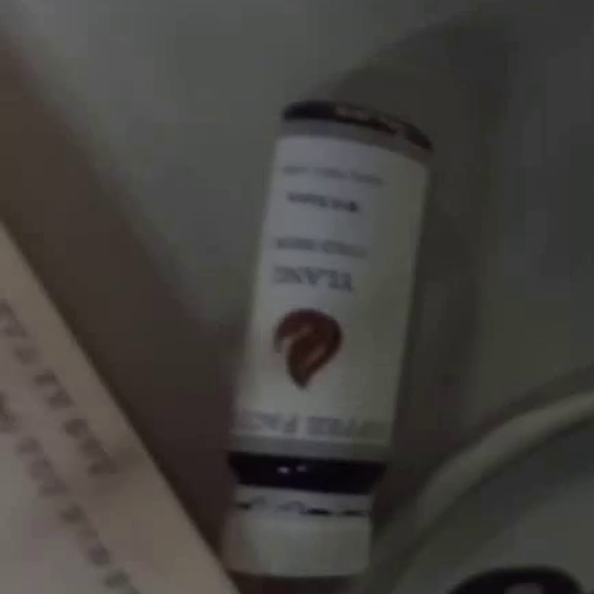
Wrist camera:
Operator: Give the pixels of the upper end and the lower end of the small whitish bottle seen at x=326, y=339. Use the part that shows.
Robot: x=359, y=107 and x=291, y=577
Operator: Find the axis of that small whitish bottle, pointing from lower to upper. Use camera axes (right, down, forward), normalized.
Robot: (0.14, -0.99, 0.08)
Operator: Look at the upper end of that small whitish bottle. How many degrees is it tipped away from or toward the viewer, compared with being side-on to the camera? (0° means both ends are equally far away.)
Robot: away by 3 degrees
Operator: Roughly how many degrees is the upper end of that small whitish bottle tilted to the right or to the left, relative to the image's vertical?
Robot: right by 8 degrees
